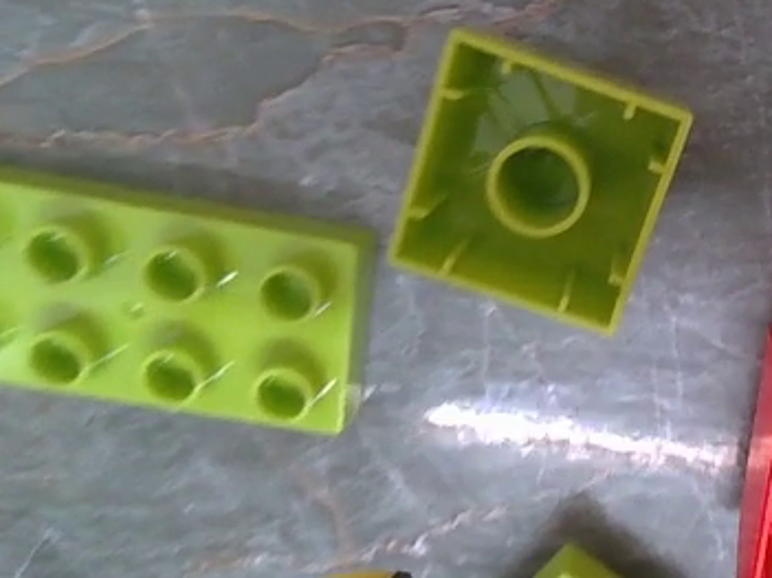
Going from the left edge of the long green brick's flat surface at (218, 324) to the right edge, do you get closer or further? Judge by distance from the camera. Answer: Closer.
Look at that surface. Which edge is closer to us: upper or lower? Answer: Upper.
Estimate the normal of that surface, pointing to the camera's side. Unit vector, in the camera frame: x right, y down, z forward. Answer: [-0.27, 0.28, -0.92]
